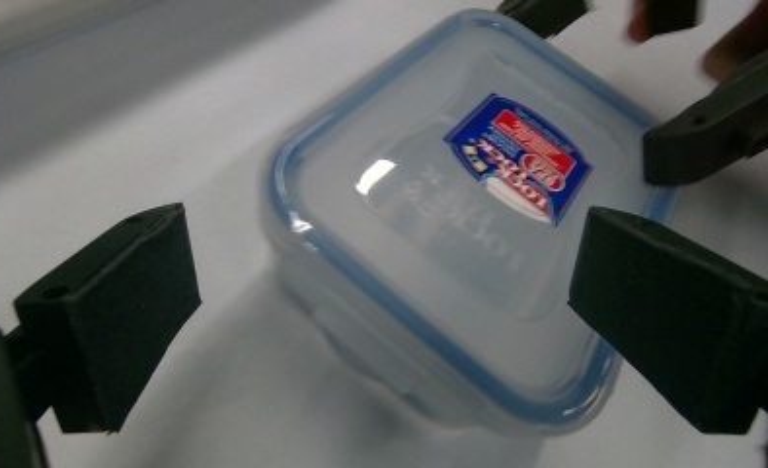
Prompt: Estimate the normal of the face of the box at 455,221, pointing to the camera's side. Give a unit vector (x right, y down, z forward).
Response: (0.29, -0.43, -0.85)

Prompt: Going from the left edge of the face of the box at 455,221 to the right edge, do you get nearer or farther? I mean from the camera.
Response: Farther.

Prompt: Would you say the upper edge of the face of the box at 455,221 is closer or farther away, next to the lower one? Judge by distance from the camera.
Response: Farther away.

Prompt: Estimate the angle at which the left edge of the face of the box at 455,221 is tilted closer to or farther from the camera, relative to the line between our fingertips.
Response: 13 degrees closer.

